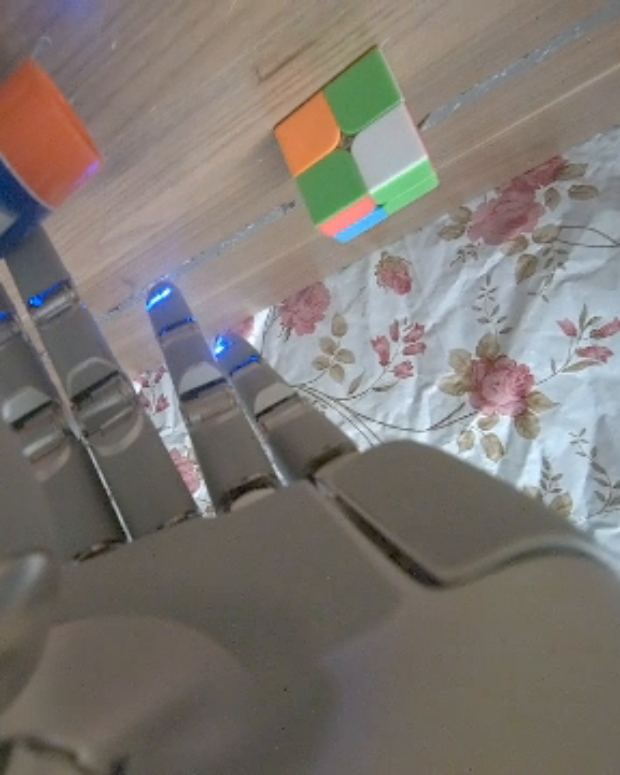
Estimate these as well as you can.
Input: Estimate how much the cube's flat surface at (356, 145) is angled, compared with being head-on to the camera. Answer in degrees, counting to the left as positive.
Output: 13
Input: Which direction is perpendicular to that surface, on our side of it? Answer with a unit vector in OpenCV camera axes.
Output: x=-0.27, y=0.10, z=-0.96
